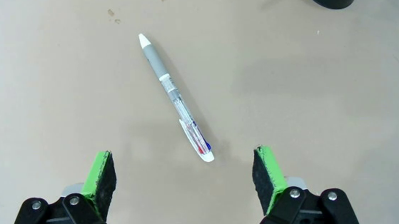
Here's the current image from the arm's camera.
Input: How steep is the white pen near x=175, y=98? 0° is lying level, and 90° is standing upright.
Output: 1°
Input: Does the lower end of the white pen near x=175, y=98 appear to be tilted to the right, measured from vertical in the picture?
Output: yes
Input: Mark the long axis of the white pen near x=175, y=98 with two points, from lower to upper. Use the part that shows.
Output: x=209, y=162 and x=140, y=33
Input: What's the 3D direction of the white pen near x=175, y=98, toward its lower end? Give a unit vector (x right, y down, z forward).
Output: x=0.48, y=0.88, z=0.00
